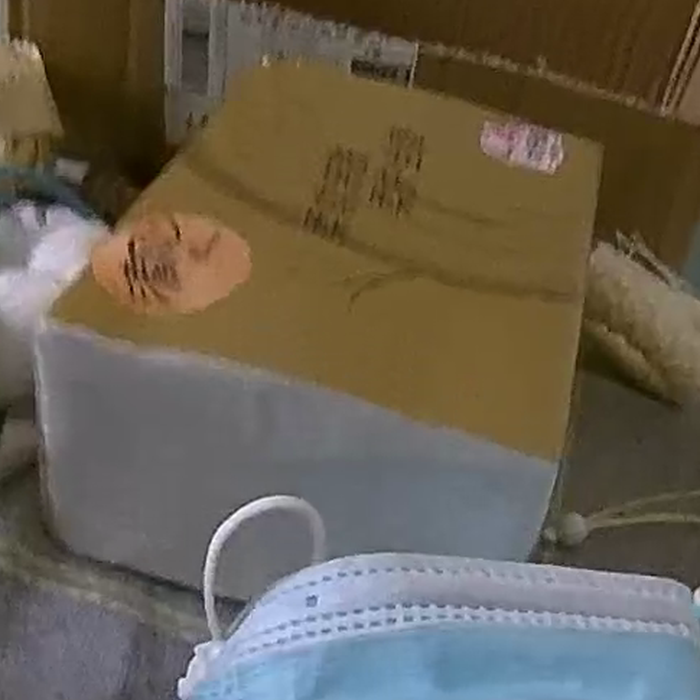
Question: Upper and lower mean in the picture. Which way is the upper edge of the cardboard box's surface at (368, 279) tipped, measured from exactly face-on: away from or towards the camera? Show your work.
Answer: Normal (right, down, forward): x=0.15, y=-0.77, z=-0.63
Result: Away

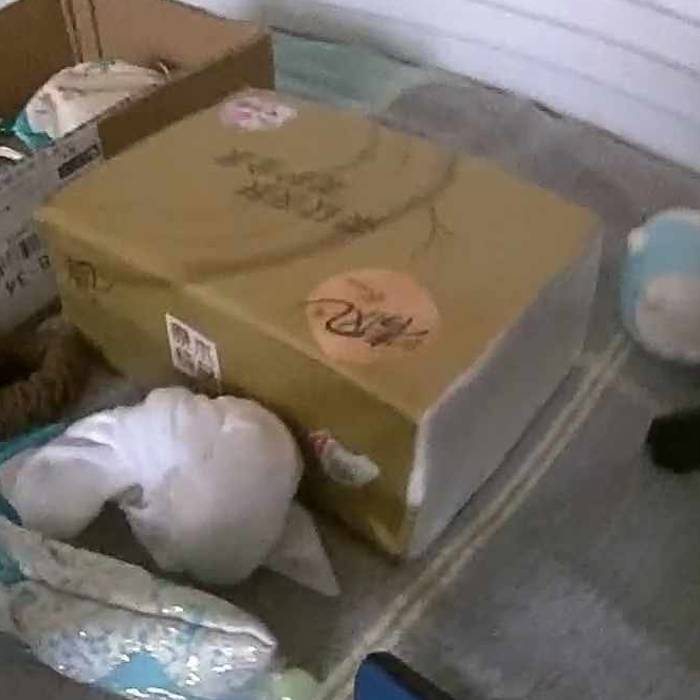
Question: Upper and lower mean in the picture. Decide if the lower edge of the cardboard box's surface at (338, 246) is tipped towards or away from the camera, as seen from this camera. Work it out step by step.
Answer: Normal (right, down, forward): x=0.01, y=-0.70, z=-0.71
Result: Towards

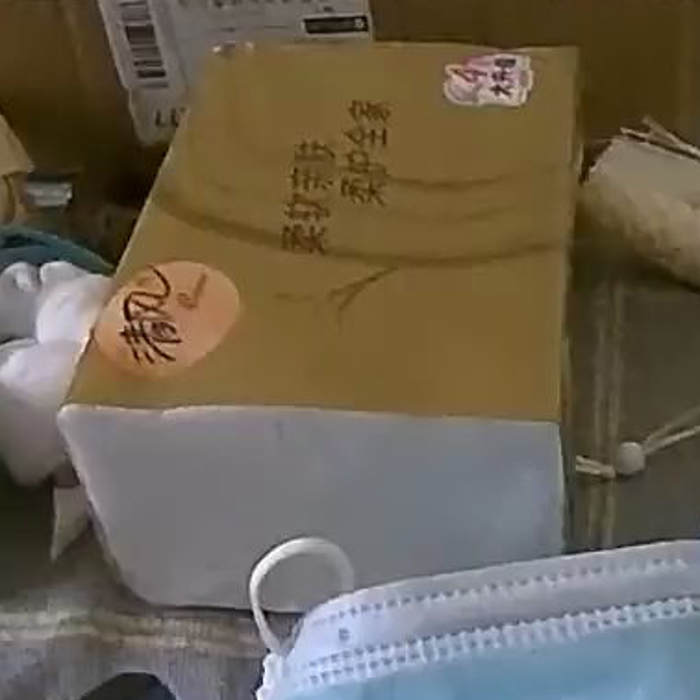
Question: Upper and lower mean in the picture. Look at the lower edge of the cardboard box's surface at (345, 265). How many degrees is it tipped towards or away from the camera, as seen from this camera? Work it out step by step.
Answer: Normal (right, down, forward): x=-0.11, y=-0.72, z=-0.69
Result: Towards by 50°

